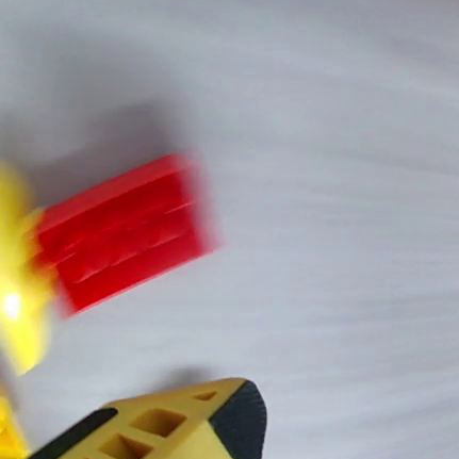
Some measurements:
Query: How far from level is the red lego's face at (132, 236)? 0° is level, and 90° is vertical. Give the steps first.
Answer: Normal (right, down, forward): [0.25, 0.33, -0.91]
Up: [0.23, 0.35, -0.91]
Result: 1°
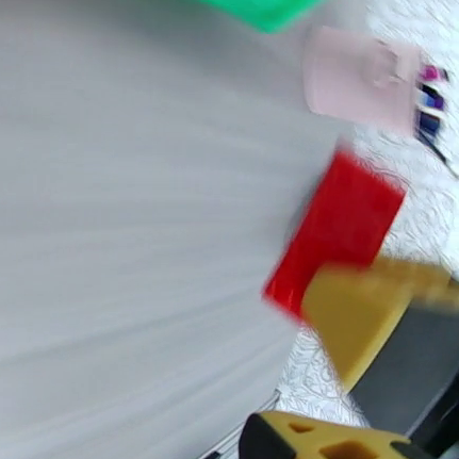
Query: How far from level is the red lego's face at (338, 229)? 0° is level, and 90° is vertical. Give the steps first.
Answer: Normal (right, down, forward): [-0.09, 0.09, -0.99]
Up: [0.85, 0.31, -0.43]
Result: 68°
